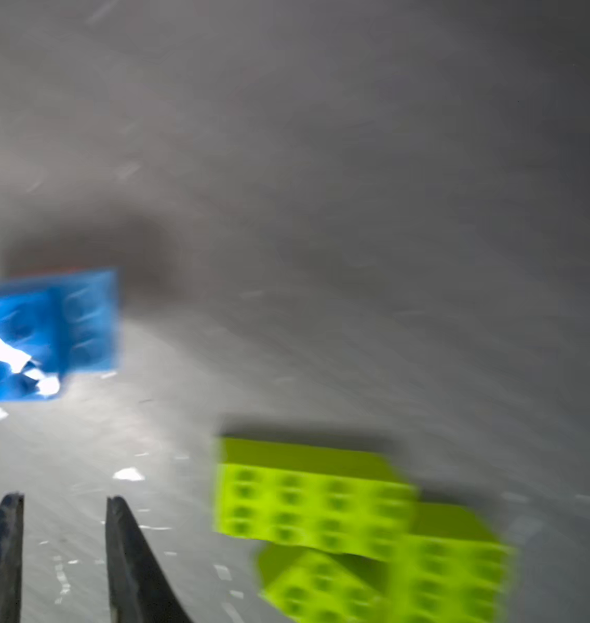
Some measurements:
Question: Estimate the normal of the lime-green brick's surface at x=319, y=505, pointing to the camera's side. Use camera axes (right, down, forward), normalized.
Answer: [0.32, 0.14, -0.94]

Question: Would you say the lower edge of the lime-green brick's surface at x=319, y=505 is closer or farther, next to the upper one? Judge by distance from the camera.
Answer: farther

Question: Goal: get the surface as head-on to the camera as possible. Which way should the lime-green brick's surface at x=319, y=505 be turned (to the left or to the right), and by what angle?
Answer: turn it 21 degrees to the left

